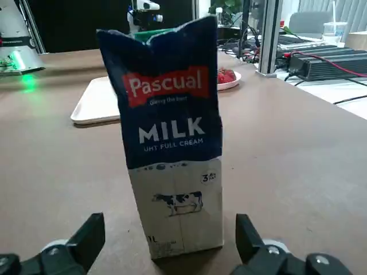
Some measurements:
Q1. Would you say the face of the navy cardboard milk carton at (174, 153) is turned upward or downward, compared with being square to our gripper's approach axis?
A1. down

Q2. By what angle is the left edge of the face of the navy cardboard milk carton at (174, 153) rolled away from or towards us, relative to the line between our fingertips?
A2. 8 deg towards

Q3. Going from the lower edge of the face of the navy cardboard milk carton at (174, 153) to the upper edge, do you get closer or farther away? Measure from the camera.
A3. closer

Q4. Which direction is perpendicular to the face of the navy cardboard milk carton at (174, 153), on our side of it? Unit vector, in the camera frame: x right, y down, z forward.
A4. [0.14, 0.45, -0.88]

